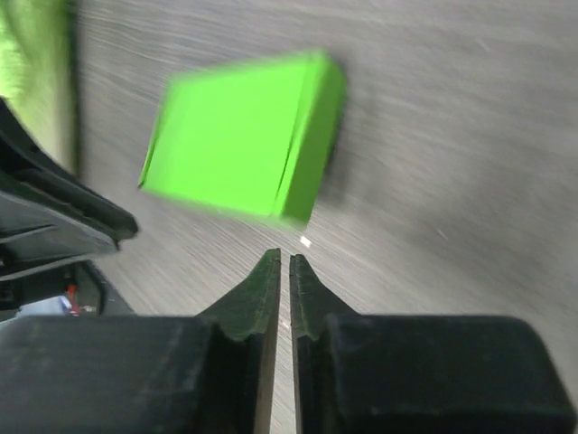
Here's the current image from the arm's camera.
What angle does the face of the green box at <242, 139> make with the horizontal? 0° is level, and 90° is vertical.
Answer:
21 deg
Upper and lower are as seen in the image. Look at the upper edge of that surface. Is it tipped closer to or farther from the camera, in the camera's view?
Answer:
farther from the camera
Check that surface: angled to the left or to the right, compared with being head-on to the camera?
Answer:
to the left
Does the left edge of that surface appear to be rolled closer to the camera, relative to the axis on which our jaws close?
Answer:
no
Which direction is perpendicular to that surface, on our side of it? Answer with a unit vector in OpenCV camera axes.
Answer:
x=-0.57, y=-0.23, z=-0.79
